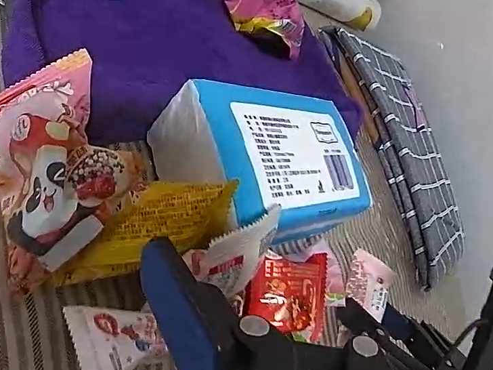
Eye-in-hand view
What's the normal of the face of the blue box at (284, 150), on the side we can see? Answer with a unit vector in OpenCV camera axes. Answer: [0.66, -0.40, -0.63]
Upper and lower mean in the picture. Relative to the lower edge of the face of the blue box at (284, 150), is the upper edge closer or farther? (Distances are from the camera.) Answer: Farther.
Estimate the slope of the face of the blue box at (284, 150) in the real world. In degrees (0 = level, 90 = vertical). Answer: 1°.
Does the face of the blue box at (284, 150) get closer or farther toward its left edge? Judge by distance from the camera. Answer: Closer.
